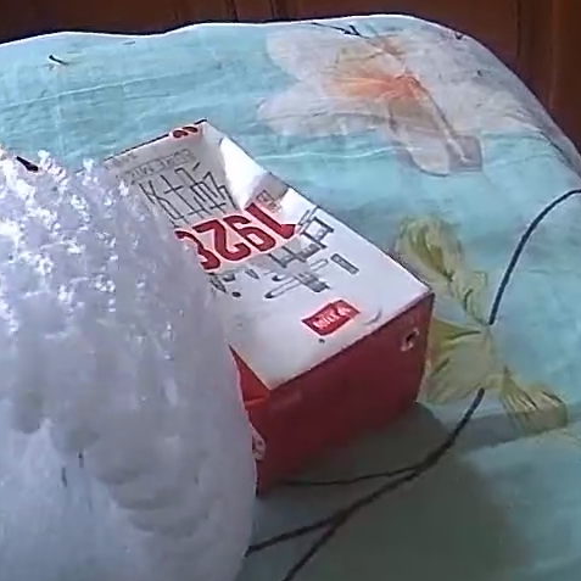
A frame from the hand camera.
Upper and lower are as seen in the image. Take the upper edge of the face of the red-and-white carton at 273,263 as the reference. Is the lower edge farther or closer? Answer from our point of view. Closer.
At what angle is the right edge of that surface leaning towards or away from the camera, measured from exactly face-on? Towards by 2 degrees.
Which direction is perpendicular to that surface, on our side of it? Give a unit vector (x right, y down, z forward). x=0.00, y=-0.75, z=-0.66
